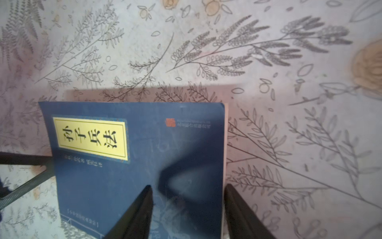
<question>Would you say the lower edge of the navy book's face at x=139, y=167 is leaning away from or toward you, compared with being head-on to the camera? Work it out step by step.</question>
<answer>Normal (right, down, forward): x=-0.32, y=0.14, z=-0.94
Result: away from me</answer>
